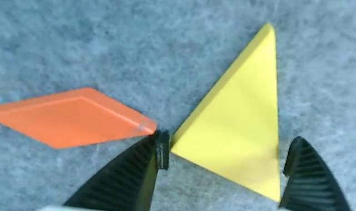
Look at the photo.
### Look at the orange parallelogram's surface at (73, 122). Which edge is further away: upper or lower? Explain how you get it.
Normal (right, down, forward): [-0.03, 0.62, -0.79]
Result: the lower edge

